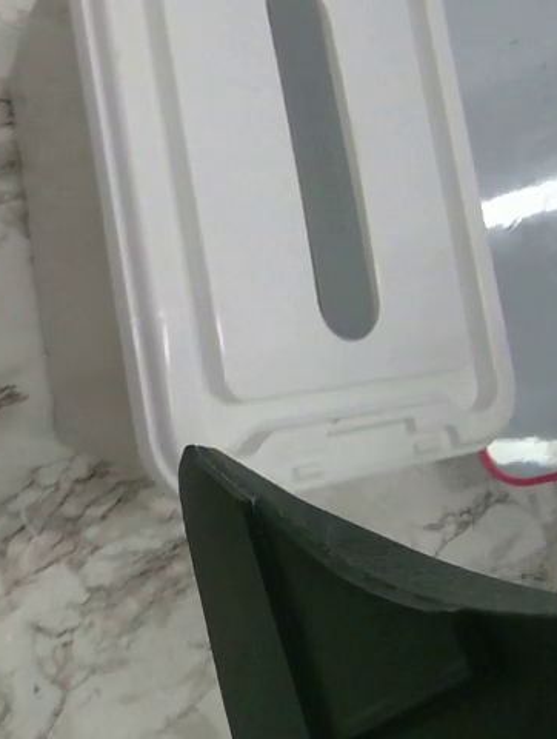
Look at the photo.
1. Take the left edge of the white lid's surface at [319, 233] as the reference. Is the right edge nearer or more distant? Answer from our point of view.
More distant.
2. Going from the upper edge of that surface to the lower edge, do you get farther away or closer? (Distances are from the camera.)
Closer.
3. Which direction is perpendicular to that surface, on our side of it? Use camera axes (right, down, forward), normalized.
x=0.66, y=-0.11, z=-0.74
